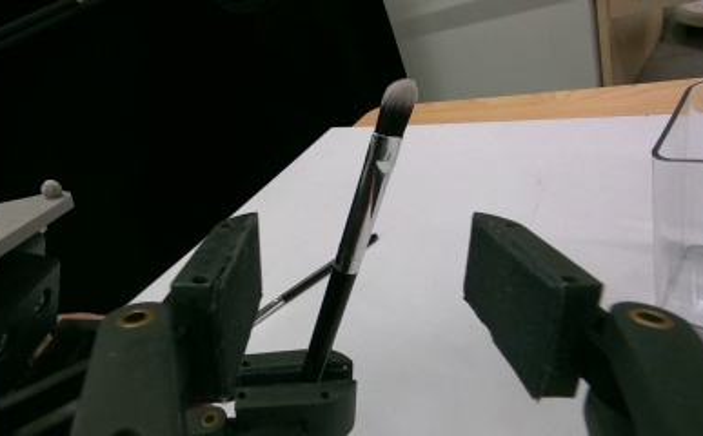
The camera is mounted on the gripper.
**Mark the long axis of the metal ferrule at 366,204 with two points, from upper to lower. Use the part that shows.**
387,135 and 344,272

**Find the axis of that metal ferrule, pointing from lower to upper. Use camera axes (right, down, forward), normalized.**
x=0.25, y=-0.86, z=-0.44

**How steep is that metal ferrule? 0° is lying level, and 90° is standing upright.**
51 degrees.

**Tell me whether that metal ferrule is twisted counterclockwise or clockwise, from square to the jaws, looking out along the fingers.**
Clockwise.

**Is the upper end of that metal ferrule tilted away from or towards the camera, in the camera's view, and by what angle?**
25 degrees towards the camera.

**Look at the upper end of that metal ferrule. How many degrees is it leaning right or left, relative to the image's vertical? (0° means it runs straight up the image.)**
17 degrees right.

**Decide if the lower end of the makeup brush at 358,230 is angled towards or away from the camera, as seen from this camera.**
Away from the camera.

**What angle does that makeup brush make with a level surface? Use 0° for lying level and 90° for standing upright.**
50 degrees.

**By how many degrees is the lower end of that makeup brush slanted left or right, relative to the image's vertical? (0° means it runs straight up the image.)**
18 degrees left.

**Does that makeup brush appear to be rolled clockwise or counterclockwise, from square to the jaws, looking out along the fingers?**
Clockwise.

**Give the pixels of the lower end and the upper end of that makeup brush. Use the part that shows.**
308,383 and 407,78

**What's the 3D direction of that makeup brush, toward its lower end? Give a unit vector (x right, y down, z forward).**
x=-0.27, y=0.87, z=0.42

